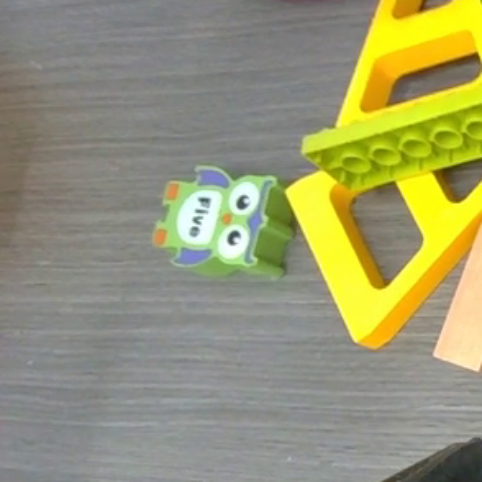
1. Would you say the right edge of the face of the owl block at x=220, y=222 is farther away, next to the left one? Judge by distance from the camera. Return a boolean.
false
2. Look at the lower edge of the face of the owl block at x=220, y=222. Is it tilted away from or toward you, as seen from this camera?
toward
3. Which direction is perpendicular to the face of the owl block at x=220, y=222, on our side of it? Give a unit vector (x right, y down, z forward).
x=-0.69, y=-0.32, z=-0.65
